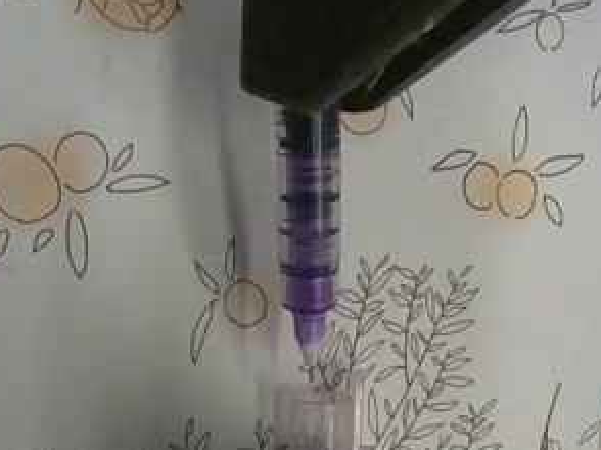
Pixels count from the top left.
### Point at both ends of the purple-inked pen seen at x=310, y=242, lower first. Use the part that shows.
x=309, y=369 and x=311, y=109

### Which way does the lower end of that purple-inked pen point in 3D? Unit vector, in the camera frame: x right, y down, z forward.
x=-0.01, y=0.96, z=0.28

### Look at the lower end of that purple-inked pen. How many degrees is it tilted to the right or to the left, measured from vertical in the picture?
0°

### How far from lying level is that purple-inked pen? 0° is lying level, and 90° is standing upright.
18°

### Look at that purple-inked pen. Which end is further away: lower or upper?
lower

